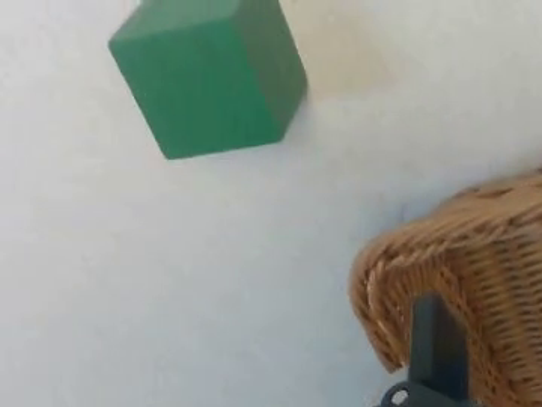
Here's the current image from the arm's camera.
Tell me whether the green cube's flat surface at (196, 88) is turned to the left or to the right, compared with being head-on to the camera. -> to the left
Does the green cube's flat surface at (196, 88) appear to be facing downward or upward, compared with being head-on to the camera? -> downward
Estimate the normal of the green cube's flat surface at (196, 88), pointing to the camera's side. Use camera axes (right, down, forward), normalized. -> (-0.22, 0.57, -0.79)
